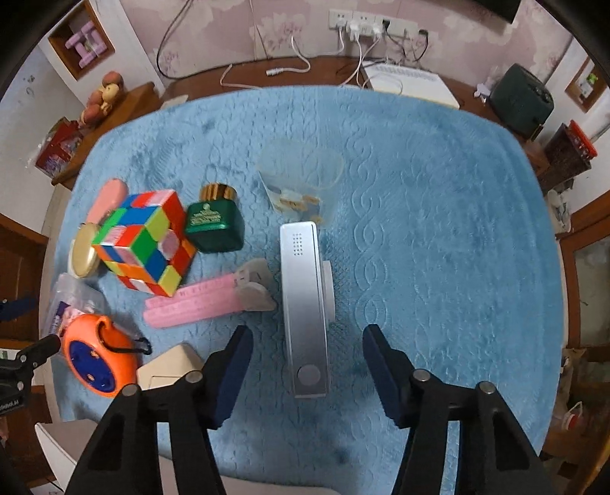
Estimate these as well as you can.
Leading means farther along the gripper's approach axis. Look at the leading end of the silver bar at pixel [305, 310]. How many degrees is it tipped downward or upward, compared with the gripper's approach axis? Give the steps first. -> Ends: upper [300, 222]; lower [311, 398]
Axis, lower to upper (right, down, forward): [-0.06, -0.96, 0.29]
Fingers: [0.01, -0.17, 0.99]
Result: Upward by 64°.
